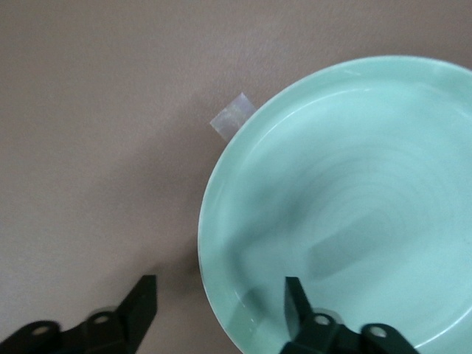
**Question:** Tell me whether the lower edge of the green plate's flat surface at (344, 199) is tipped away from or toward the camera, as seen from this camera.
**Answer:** away from the camera

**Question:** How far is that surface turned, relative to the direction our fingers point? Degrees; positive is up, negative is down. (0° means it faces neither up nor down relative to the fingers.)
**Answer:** -4

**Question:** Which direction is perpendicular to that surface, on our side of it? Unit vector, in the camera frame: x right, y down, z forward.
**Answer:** [-0.02, 0.15, -0.99]

